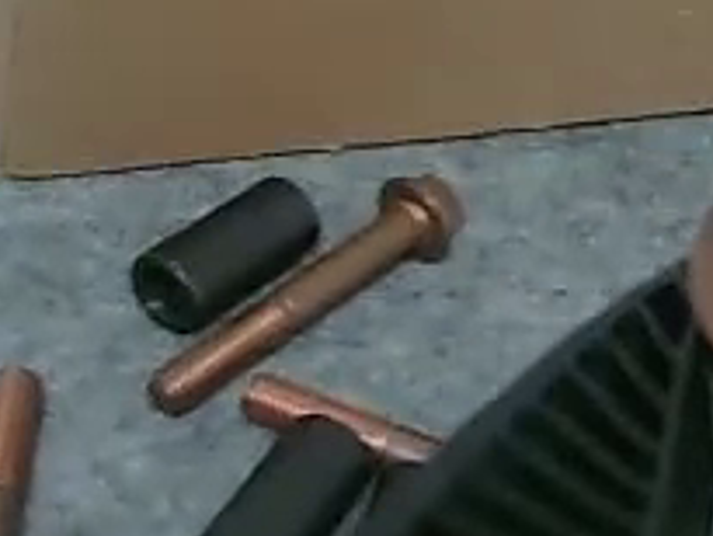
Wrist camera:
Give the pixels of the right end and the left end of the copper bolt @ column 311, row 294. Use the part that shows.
column 456, row 194 and column 153, row 404
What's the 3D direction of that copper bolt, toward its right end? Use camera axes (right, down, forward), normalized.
x=0.69, y=-0.49, z=0.53
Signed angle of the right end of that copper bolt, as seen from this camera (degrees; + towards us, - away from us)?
-31
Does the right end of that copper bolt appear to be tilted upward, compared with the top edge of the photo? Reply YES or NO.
YES
